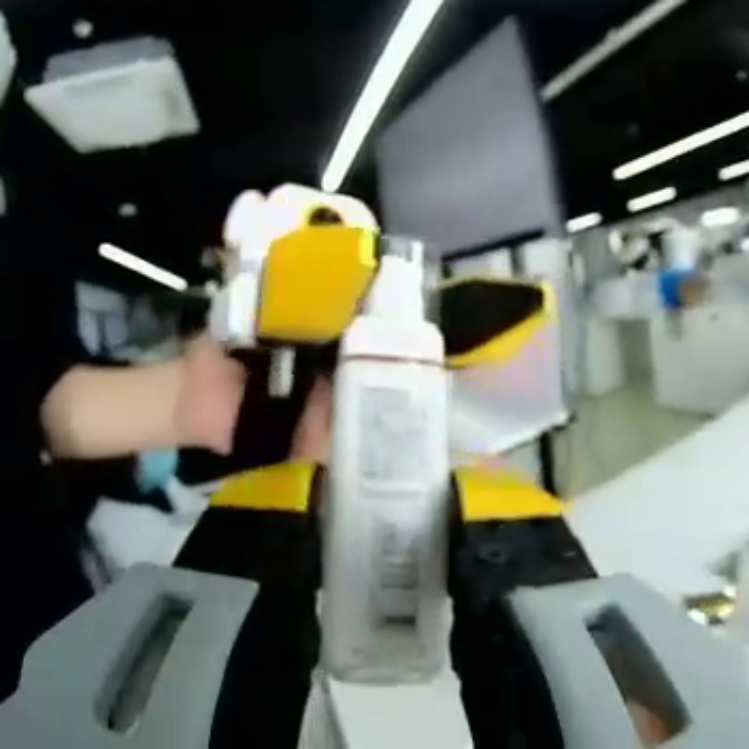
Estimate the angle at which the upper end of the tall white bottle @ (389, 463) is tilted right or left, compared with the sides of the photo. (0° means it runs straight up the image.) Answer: Right by 2°.
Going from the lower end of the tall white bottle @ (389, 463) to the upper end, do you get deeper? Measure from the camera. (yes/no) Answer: Yes.
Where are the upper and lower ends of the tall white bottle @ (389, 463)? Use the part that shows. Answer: (397, 237) and (380, 683)
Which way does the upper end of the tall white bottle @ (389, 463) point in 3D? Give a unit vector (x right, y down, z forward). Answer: [0.06, -0.88, 0.47]
